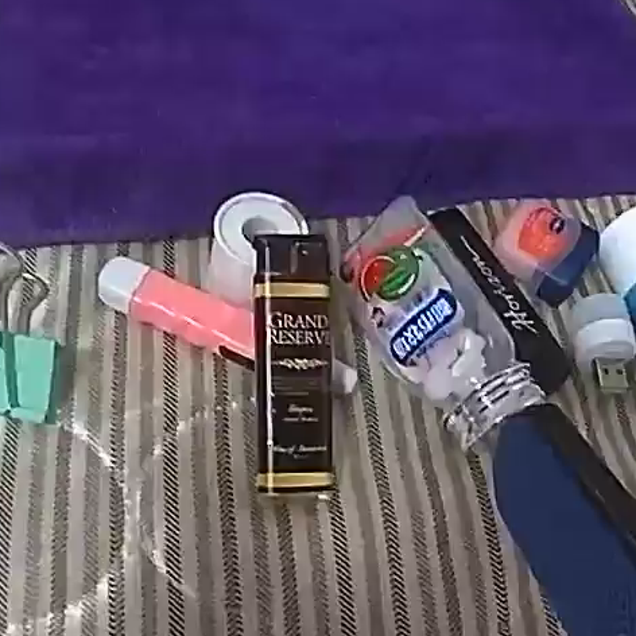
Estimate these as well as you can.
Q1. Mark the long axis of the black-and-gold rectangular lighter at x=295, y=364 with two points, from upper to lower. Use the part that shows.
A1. x=295, y=233 and x=292, y=495

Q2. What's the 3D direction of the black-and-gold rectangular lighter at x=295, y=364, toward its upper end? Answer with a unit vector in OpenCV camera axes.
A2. [-0.01, -0.99, 0.15]

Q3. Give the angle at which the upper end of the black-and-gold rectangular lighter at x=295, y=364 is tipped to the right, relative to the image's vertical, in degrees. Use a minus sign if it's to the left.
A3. 1

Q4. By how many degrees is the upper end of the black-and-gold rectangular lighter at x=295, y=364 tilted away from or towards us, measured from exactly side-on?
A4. 5° away from us

